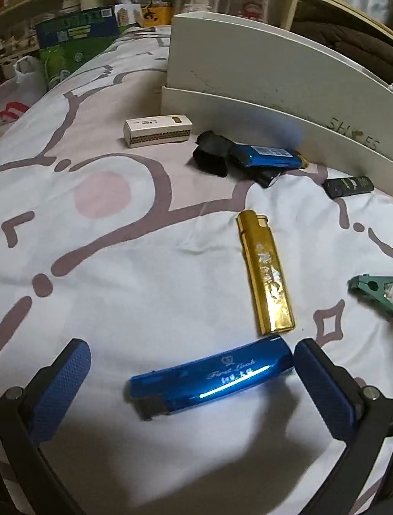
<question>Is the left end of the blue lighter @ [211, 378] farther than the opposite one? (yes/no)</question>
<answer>No</answer>
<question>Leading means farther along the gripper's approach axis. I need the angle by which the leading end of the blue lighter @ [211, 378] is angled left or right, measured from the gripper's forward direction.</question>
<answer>Right by 74°</answer>
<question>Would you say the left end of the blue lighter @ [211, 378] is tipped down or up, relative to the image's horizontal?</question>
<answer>Down</answer>
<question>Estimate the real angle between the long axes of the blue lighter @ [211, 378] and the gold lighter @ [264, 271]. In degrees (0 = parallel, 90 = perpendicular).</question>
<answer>78°</answer>
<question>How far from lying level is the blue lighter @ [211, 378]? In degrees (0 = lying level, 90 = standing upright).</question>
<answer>0°</answer>
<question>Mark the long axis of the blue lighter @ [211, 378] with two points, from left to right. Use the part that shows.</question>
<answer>[131, 402] and [289, 347]</answer>
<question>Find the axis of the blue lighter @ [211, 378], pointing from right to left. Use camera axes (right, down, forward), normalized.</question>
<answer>(-0.94, 0.22, -0.27)</answer>
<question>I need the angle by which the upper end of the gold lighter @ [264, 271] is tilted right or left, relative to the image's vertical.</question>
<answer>Left by 14°</answer>
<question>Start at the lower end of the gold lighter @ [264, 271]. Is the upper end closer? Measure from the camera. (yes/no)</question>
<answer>No</answer>
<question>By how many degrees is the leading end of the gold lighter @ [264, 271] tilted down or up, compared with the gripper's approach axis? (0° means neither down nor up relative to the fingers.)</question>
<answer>Up by 49°</answer>
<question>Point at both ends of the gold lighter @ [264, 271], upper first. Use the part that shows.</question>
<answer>[247, 209] and [278, 333]</answer>
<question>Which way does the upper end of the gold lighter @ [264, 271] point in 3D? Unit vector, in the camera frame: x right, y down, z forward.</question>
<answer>(-0.12, -0.87, 0.47)</answer>
